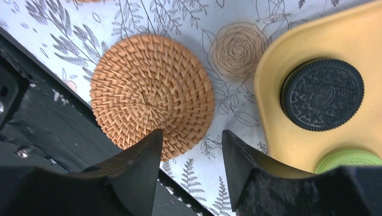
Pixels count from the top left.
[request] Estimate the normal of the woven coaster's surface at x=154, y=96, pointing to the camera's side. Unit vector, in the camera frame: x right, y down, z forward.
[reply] x=-0.16, y=0.26, z=-0.95
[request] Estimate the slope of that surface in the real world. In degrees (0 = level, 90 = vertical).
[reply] 1 deg
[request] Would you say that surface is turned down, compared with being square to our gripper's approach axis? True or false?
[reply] false
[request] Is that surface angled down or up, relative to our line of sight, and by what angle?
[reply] down by 12 deg
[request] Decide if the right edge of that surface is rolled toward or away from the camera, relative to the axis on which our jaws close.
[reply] toward the camera
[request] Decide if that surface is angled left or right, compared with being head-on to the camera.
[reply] left
